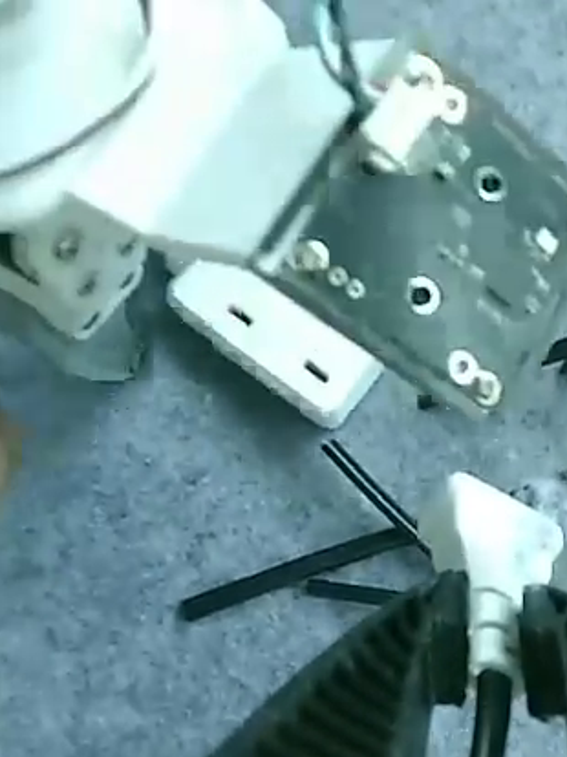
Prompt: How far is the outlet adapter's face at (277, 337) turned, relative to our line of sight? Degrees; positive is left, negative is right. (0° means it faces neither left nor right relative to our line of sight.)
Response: 12

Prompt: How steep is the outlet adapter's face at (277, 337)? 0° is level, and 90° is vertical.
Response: 7 deg.

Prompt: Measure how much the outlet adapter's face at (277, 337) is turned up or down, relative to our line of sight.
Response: Up by 12 deg.

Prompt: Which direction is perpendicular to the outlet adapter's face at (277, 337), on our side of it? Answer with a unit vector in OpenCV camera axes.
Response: [-0.20, -0.16, -0.97]

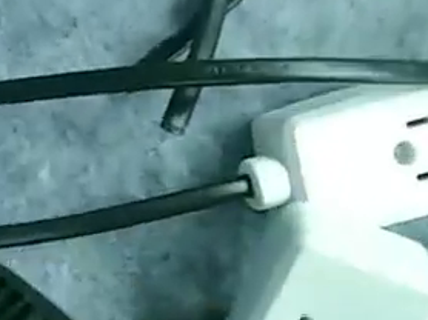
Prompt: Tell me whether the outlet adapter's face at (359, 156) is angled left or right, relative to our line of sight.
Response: Right.

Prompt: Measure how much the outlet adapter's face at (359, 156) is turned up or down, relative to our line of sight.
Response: Down by 5 deg.

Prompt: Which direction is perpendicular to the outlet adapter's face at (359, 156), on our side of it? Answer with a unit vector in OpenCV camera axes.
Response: [0.41, 0.09, -0.91]

